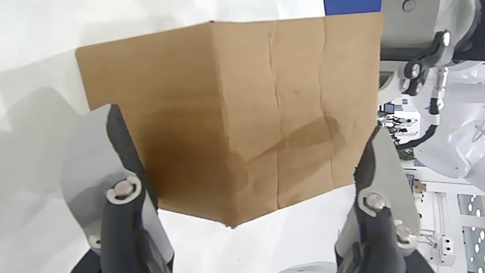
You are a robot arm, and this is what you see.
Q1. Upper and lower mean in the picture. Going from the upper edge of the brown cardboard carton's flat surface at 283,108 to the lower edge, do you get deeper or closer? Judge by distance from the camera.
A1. Deeper.

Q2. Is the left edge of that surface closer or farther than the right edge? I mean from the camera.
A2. Closer.

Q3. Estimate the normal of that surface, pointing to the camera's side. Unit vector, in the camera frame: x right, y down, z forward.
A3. (0.52, 0.21, -0.83)

